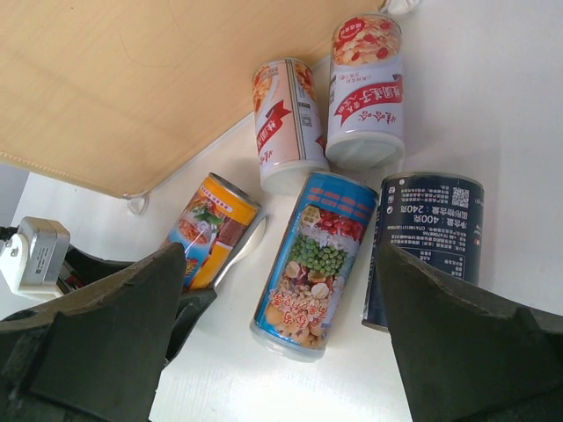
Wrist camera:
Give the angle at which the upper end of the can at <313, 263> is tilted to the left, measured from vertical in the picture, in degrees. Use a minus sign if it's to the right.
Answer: -18
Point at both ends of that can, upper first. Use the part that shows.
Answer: <342, 177> and <283, 355>
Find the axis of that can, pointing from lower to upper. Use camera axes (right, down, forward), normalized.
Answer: [0.32, -0.94, 0.09]
